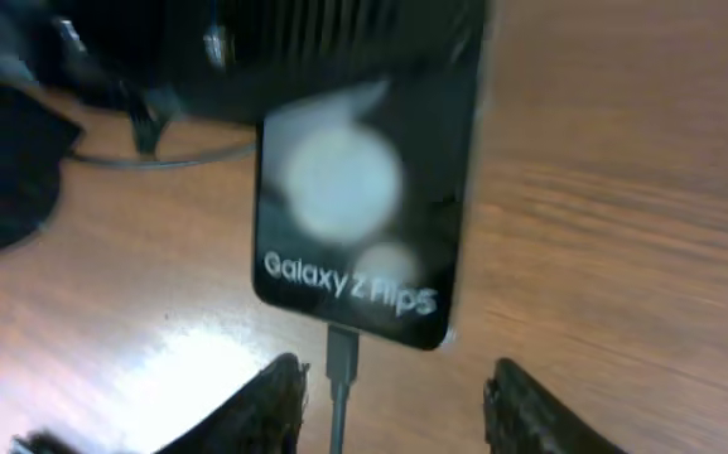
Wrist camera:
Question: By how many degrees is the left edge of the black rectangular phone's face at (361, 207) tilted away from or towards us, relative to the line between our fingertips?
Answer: away by 21 degrees

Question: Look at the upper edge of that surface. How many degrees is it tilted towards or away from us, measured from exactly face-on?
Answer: towards by 5 degrees

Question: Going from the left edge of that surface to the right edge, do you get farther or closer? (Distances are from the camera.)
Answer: closer

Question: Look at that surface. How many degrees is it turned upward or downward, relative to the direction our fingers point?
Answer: up by 17 degrees

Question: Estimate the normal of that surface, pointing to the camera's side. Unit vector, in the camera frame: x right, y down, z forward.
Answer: x=-0.44, y=0.12, z=-0.89

